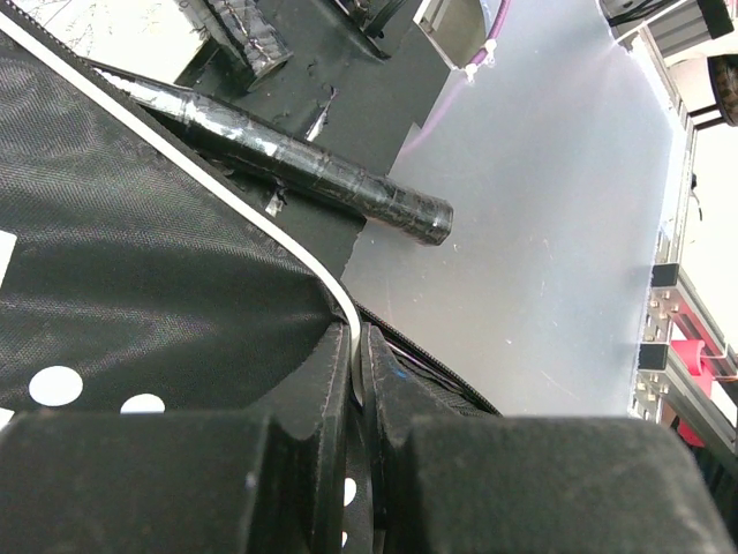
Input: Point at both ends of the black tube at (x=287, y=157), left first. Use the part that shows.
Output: (x=89, y=69) and (x=450, y=231)
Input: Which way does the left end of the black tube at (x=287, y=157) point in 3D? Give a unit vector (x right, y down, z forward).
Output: [-0.78, -0.25, -0.57]
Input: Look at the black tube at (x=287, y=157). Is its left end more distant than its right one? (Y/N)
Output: N
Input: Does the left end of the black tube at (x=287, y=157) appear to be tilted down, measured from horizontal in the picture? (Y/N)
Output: N
